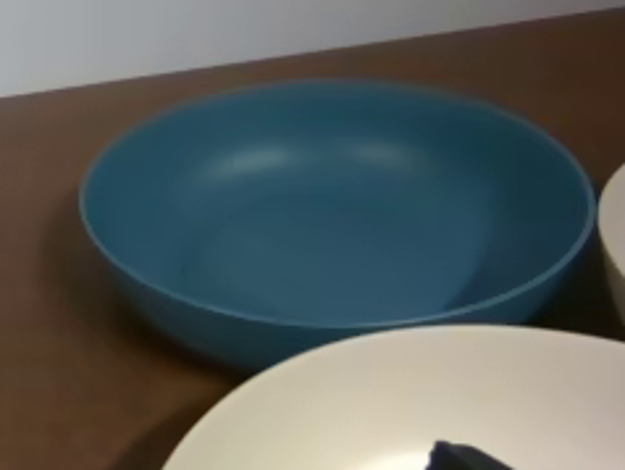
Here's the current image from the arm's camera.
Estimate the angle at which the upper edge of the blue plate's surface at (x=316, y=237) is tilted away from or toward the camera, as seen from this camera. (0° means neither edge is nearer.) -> 55° away
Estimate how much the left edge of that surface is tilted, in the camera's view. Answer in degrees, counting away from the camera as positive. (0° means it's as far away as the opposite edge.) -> -3
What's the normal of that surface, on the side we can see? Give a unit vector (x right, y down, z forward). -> (0.03, -0.83, -0.56)
